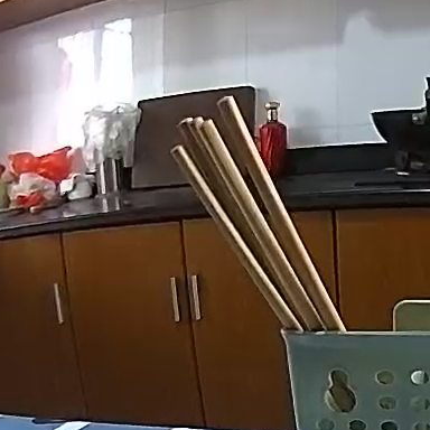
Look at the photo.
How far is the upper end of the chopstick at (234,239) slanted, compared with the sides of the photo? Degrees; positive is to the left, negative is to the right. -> 33
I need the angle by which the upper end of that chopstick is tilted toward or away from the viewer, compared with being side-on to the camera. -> Toward by 14 degrees
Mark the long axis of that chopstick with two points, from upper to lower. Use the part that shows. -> (176,145) and (296,332)
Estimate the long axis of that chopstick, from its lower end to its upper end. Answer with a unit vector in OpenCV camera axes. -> x=-0.54, y=-0.82, z=-0.19
